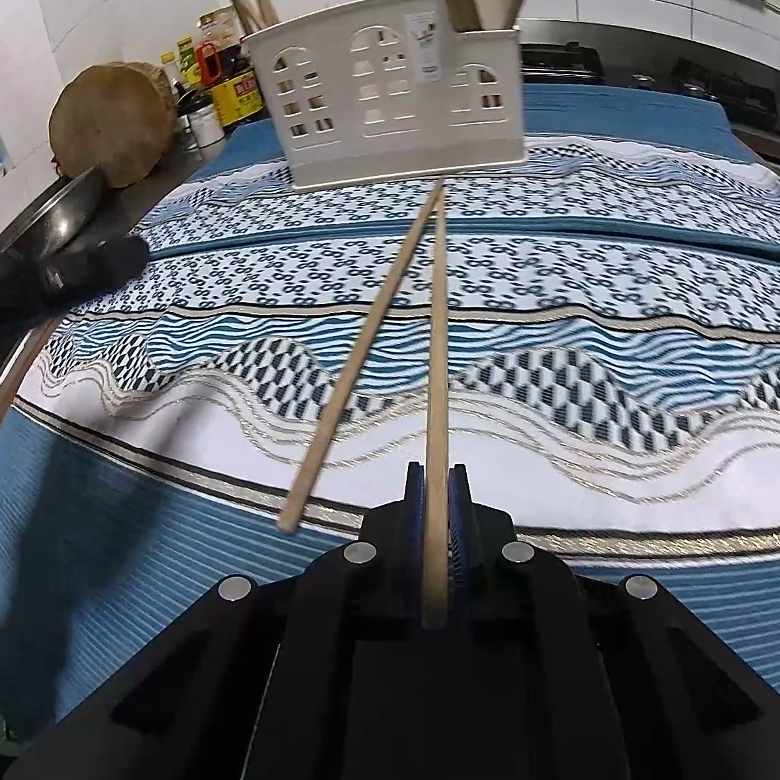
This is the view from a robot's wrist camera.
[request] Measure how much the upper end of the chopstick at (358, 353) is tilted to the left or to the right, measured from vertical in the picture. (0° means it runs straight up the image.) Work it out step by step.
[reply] Ends: upper (443, 179); lower (285, 532)
Result: 24 deg to the right.
